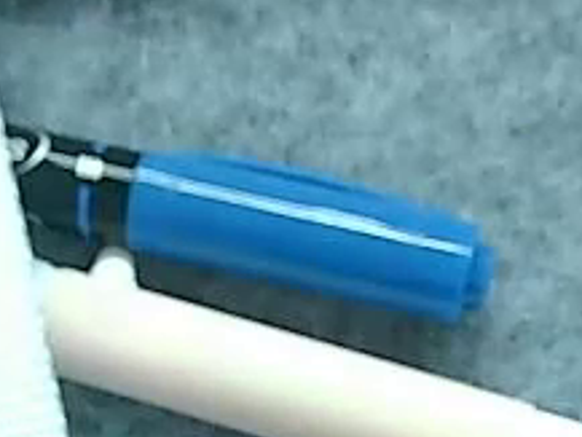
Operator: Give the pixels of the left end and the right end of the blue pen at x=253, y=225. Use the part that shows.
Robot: x=2, y=175 and x=493, y=272
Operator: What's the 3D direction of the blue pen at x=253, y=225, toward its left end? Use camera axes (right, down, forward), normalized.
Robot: [-0.98, -0.18, 0.10]
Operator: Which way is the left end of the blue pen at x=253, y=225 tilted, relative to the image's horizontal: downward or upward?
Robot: upward
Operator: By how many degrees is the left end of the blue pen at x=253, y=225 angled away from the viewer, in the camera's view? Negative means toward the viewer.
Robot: 8
